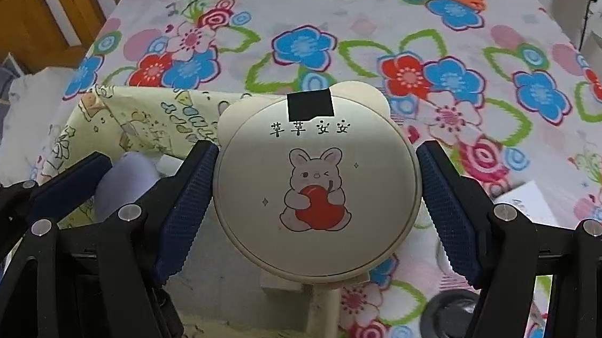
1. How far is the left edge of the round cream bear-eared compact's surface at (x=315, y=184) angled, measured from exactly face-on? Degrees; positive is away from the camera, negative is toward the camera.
3
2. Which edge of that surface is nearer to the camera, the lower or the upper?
The lower edge
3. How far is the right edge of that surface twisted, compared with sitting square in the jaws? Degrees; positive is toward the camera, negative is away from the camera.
3
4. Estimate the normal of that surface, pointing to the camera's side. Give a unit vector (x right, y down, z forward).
(-0.09, -0.34, -0.94)
